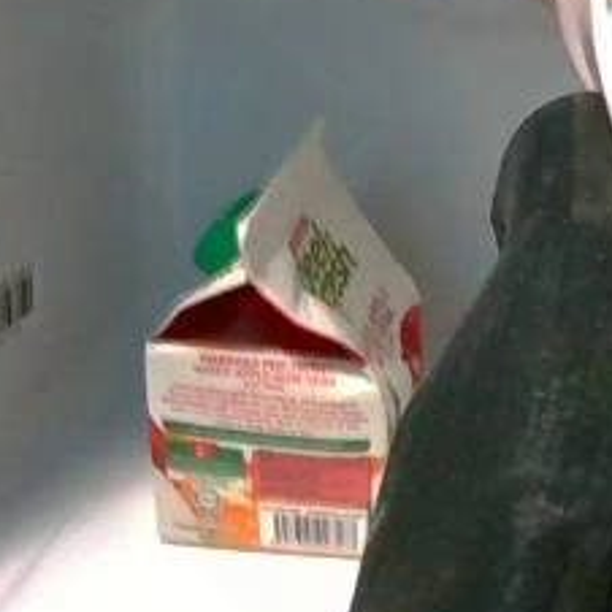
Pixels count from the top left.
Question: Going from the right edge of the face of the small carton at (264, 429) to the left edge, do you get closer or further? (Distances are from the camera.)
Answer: further

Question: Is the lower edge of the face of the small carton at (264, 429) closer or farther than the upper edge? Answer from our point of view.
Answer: farther

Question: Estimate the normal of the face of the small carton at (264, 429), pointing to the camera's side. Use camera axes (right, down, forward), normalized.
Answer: x=-0.25, y=0.45, z=-0.86

